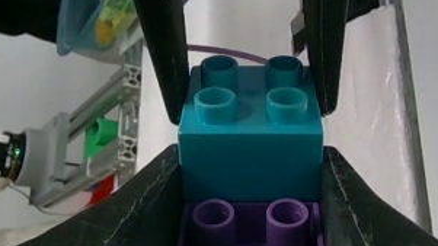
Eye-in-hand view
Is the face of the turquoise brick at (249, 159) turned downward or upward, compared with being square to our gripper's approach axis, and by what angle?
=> 22° up
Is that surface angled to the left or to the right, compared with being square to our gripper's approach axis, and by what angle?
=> 2° right
